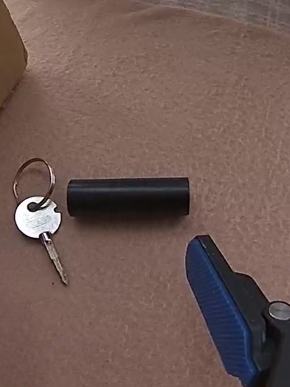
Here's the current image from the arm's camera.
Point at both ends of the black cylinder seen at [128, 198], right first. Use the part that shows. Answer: [190, 195] and [66, 201]
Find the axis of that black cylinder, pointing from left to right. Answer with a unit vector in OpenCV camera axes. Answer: x=1.00, y=-0.05, z=-0.05
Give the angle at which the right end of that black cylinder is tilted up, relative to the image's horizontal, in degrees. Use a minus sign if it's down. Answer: 3
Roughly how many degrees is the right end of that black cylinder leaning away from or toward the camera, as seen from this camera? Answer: Toward by 6 degrees.
